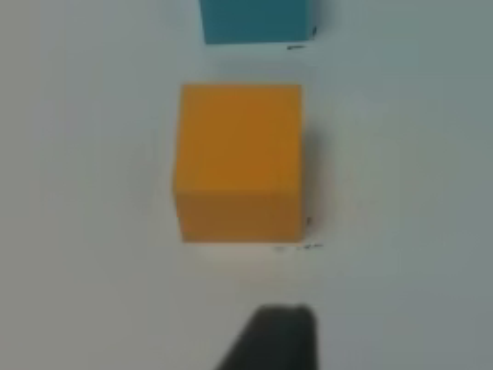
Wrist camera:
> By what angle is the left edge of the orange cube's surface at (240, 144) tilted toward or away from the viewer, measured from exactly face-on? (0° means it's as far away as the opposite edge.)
away by 4°
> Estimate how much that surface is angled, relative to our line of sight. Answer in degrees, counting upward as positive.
29
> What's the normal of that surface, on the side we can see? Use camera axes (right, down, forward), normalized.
(-0.05, -0.45, -0.89)
